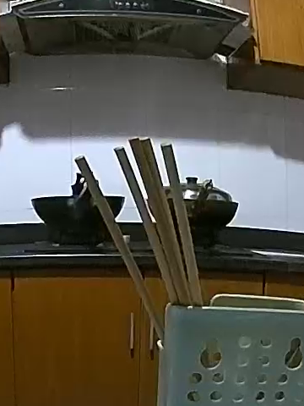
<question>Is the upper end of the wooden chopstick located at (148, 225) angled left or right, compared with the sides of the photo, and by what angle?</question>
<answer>left by 20°</answer>
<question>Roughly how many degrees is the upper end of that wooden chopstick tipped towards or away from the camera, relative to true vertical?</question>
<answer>towards the camera by 22°</answer>
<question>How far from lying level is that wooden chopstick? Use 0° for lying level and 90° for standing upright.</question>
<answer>61°</answer>
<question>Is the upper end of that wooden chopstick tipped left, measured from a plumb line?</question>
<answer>yes</answer>
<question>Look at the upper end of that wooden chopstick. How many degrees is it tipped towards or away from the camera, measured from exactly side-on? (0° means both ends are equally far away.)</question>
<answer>towards the camera by 20°</answer>
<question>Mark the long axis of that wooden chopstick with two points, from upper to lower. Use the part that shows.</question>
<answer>(119, 147) and (176, 304)</answer>
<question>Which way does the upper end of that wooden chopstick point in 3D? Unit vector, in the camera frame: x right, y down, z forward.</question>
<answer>(-0.31, -0.90, -0.29)</answer>
